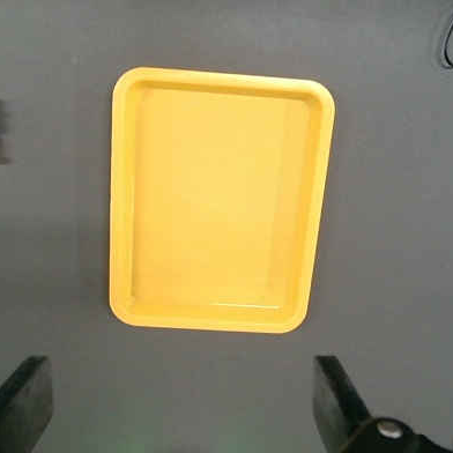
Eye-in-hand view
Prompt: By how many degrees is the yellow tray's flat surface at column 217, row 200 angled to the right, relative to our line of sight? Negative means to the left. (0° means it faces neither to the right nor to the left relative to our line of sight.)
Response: 3

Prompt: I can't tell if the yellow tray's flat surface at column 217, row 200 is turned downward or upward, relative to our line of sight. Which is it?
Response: Down

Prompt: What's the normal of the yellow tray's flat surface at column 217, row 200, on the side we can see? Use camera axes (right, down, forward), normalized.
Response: (0.07, 0.28, -0.96)

